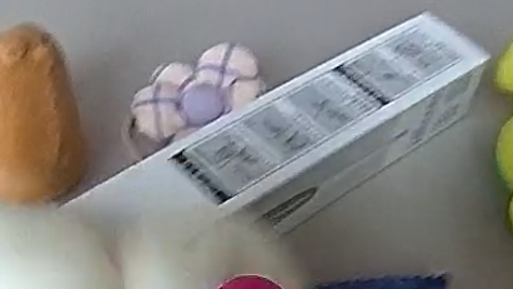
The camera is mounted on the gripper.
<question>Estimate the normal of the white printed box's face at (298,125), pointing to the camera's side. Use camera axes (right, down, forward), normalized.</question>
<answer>x=0.13, y=-0.69, z=-0.71</answer>
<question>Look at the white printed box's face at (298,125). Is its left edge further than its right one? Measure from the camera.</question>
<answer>No.</answer>
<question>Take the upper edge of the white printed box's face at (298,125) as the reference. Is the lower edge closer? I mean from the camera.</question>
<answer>Yes.</answer>
